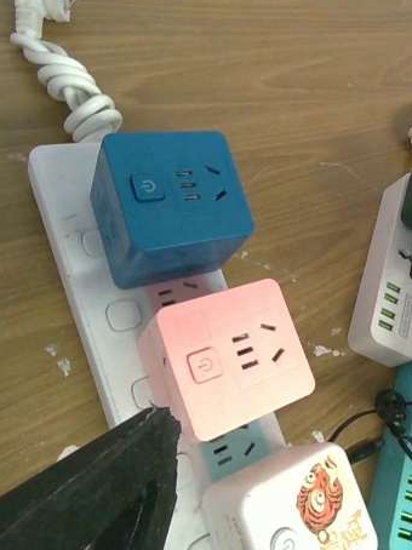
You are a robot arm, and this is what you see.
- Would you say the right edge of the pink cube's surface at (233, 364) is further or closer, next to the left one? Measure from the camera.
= further
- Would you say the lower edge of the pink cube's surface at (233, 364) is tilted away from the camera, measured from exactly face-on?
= no
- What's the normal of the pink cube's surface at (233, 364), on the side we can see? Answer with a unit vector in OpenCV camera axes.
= x=0.22, y=-0.32, z=-0.92
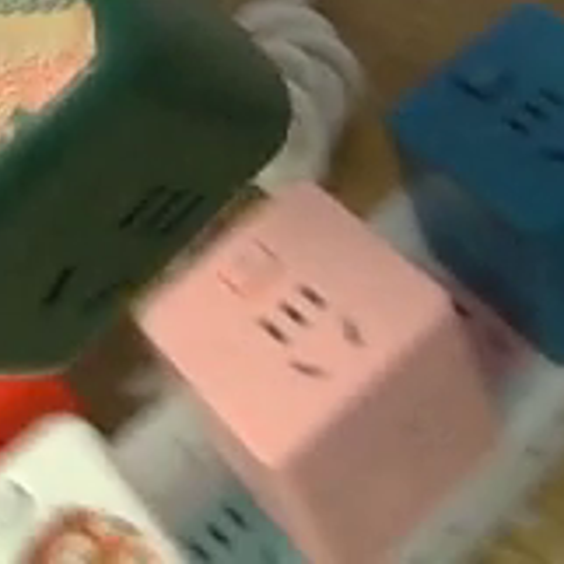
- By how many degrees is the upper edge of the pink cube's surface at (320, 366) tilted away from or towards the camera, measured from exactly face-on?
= away by 33 degrees
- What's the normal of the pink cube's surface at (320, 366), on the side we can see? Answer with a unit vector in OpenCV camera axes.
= x=-0.25, y=-0.56, z=-0.79
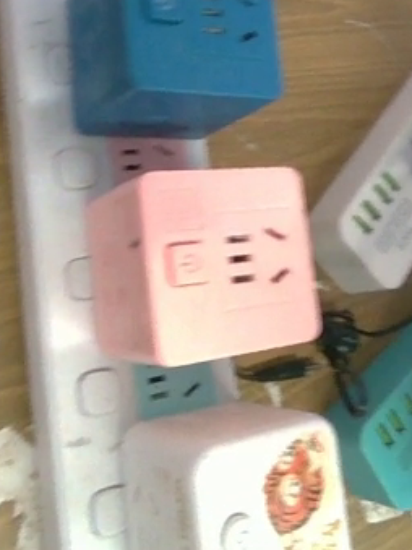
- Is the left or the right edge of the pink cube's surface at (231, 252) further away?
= right
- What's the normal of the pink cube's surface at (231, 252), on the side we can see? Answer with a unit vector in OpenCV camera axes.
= x=0.44, y=-0.07, z=-0.90
